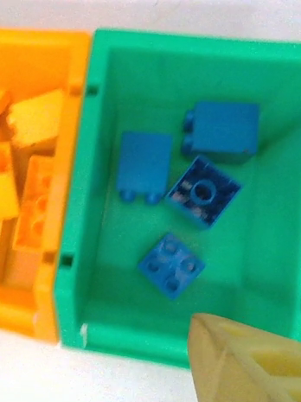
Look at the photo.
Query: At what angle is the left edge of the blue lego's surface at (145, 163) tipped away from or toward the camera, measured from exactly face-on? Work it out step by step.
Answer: Normal (right, down, forward): x=0.04, y=-0.15, z=-0.99
Result: toward the camera by 1 deg
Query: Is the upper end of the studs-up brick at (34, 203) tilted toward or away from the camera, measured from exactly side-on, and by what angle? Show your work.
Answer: Ends: upper (43, 156); lower (26, 251)
Axis, lower to upper (right, down, forward): x=0.16, y=-0.98, z=0.12
Result: away from the camera by 3 deg
